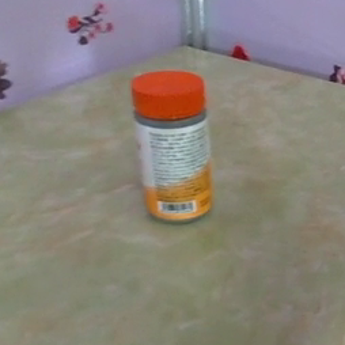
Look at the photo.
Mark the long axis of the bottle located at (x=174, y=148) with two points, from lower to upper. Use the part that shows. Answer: (x=181, y=222) and (x=166, y=71)
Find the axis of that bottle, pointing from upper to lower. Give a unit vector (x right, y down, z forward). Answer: x=0.08, y=0.89, z=0.45
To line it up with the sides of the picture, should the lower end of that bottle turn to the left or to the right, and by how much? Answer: Turn it 5° left
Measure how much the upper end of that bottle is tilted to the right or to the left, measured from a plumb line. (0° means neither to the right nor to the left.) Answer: 0°
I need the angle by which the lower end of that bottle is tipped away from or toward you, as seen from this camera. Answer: 25° away
